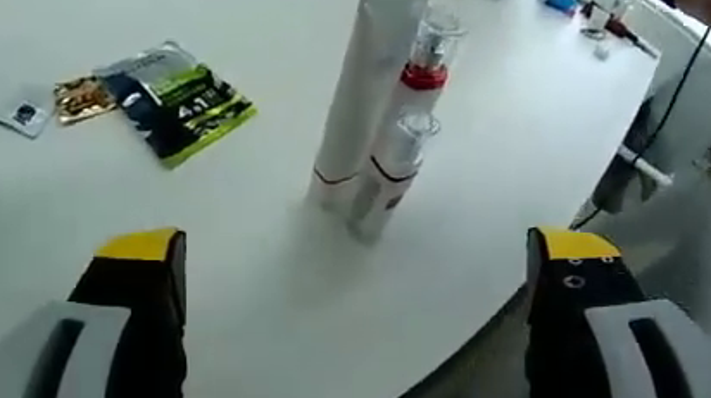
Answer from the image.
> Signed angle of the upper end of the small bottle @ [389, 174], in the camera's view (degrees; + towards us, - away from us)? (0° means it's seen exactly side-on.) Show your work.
Ends: upper [421, 110]; lower [356, 237]
Axis, lower to upper (right, down, forward): x=0.28, y=-0.62, z=-0.73
Result: 43
